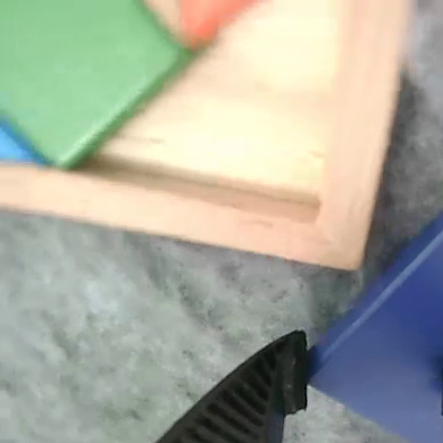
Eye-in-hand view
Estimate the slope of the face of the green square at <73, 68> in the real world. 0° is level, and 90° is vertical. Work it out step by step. Normal (right, down, forward): [-0.29, 0.31, -0.90]
Up: [-0.29, 0.38, -0.88]
Result: 4 degrees.
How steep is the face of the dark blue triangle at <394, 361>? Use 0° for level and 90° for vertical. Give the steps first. Normal (right, down, forward): [-0.21, 0.41, -0.89]
Up: [-0.29, 0.38, -0.88]
Result: 5 degrees.
